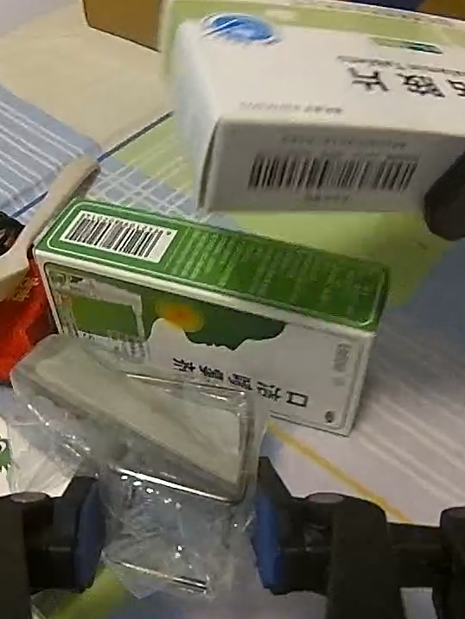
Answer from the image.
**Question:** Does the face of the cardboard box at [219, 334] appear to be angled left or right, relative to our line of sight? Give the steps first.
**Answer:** Normal (right, down, forward): x=-0.30, y=0.69, z=-0.66
Result: left

